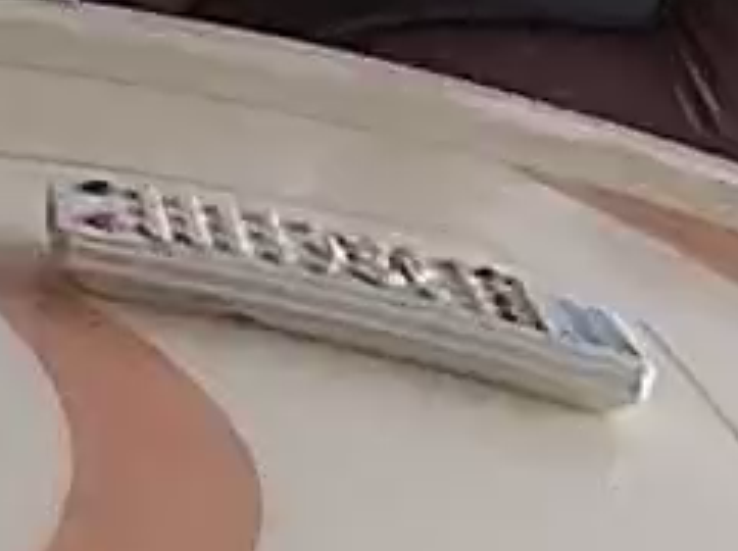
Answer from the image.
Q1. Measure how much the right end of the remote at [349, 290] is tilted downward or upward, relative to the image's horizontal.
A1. 14° down

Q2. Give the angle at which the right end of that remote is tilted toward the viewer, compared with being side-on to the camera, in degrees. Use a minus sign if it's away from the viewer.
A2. -12

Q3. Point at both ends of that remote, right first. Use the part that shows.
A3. [650, 380] and [43, 224]

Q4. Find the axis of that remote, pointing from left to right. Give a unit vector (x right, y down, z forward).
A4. x=0.95, y=0.21, z=0.22

